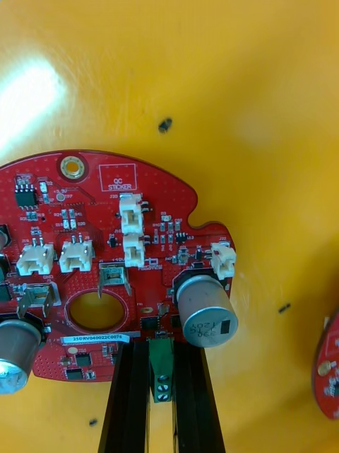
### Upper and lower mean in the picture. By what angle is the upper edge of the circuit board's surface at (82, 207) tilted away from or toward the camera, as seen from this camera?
Toward the camera by 19°.

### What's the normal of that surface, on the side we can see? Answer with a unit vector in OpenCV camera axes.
(0.12, 0.38, -0.92)

